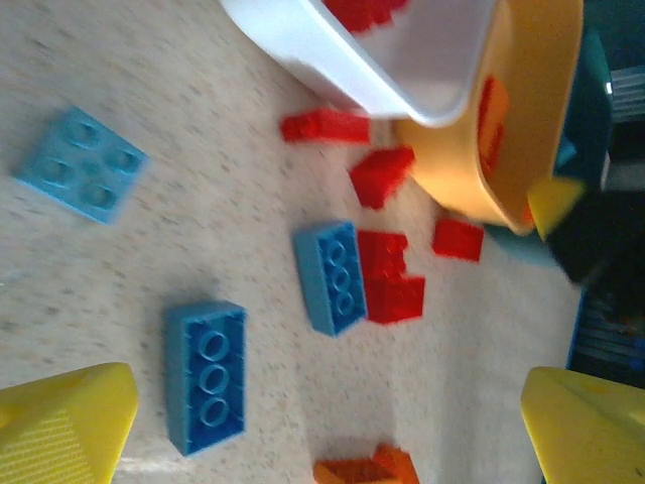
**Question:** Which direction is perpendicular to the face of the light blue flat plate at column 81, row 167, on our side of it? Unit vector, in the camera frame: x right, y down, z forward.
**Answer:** [0.69, 0.09, -0.72]

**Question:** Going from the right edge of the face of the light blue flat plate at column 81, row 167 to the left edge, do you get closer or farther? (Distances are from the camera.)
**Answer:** closer

